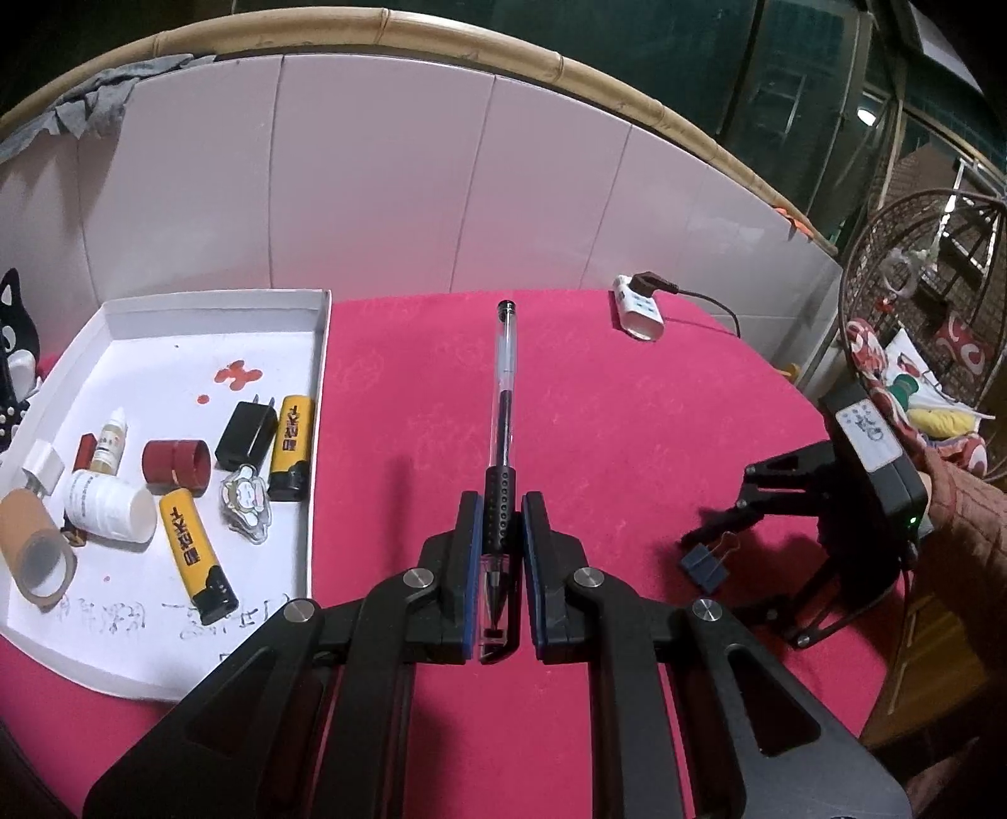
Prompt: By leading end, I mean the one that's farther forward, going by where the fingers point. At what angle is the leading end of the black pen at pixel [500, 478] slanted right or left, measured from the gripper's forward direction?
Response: 3 degrees right

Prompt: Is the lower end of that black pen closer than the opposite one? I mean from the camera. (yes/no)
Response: yes

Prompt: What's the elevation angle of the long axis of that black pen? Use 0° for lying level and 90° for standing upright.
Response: 8 degrees

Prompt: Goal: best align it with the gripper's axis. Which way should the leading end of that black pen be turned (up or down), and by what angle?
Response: turn it 35 degrees down

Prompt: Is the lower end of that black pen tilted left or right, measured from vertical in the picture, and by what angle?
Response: 3 degrees left

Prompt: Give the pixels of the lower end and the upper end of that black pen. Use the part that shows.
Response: [491, 653] and [508, 300]

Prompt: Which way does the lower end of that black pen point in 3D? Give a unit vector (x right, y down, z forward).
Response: x=-0.03, y=0.77, z=-0.64

